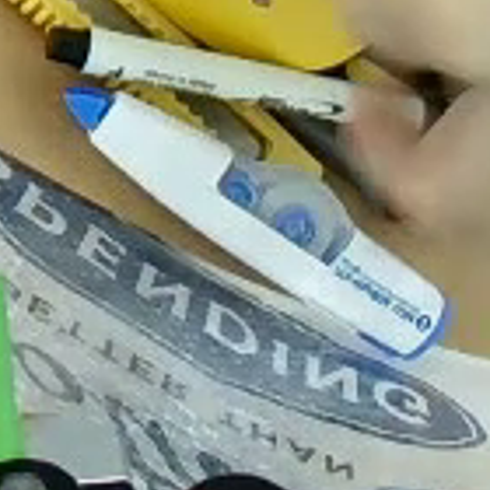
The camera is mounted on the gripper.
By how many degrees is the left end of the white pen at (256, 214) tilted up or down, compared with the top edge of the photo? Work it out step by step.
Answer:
Ends: left (69, 91); right (444, 337)
Result: 33° up
